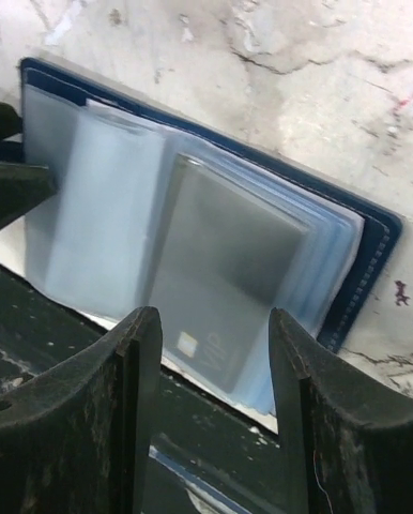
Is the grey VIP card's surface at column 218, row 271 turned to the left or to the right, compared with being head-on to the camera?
Left.
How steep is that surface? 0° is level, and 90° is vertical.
1°.
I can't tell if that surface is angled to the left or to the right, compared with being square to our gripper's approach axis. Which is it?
Left.
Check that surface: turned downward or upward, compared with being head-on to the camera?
Down.
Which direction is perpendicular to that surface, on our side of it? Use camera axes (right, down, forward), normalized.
(-0.52, 0.37, -0.77)
